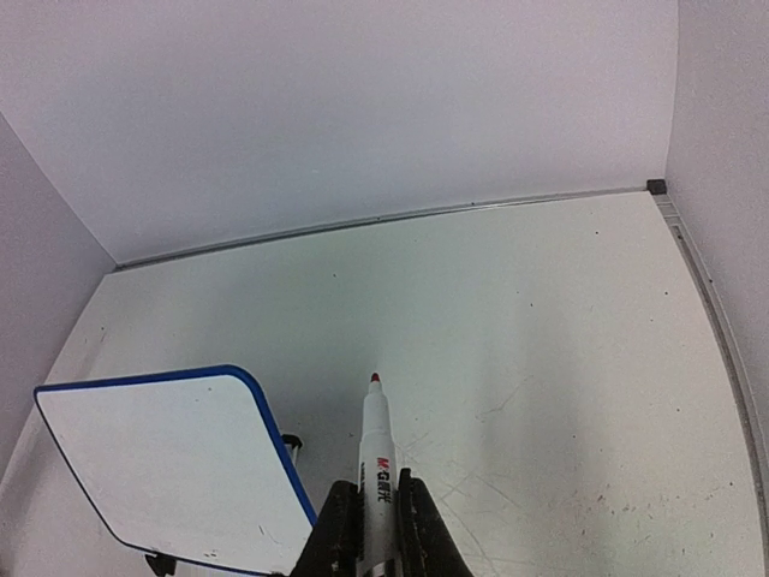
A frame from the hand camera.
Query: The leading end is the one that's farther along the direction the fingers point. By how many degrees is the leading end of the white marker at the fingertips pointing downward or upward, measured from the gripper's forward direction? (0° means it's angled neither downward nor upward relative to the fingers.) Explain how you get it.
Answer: Ends: upper 376,373; lower 379,576
Axis, lower to upper (right, down, forward): (-0.03, -0.33, 0.94)
Fingers: (-0.02, -0.44, 0.90)
Result: 7 deg downward
